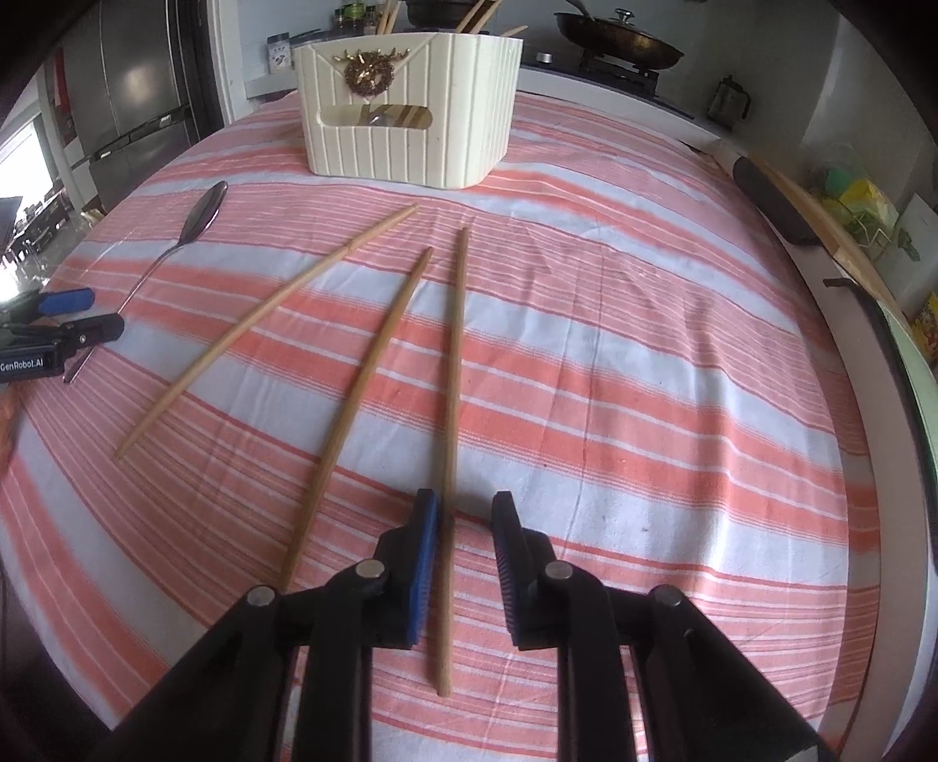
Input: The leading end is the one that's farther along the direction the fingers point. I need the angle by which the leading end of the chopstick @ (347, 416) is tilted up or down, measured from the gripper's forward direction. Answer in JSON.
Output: {"direction": "up", "degrees": 45}
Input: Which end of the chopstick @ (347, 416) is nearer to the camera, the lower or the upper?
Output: lower
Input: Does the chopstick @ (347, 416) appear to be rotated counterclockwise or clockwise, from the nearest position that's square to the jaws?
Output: clockwise
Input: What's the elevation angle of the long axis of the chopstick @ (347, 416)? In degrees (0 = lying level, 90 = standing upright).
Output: 0°
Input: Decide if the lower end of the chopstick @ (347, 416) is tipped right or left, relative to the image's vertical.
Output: left
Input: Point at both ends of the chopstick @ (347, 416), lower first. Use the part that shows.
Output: (281, 590) and (431, 247)
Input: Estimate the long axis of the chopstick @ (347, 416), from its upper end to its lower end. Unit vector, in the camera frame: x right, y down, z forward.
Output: x=-0.24, y=0.81, z=-0.54
